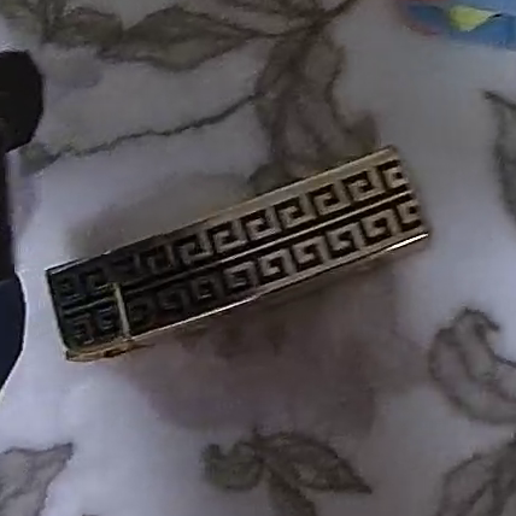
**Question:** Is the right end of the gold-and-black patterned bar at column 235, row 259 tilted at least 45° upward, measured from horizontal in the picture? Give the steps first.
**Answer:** Ends: right column 414, row 185; left column 54, row 327
Result: no

